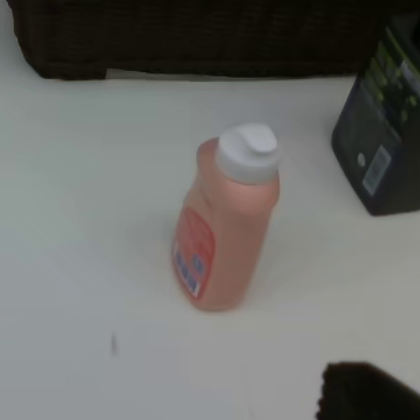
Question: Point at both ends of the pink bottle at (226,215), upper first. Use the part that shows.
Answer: (248,121) and (204,310)

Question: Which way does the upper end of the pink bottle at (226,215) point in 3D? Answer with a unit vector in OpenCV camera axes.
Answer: (0.16, -0.73, -0.67)

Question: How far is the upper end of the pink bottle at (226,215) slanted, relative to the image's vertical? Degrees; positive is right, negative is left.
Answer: 13

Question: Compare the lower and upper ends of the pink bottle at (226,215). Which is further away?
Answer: The lower end

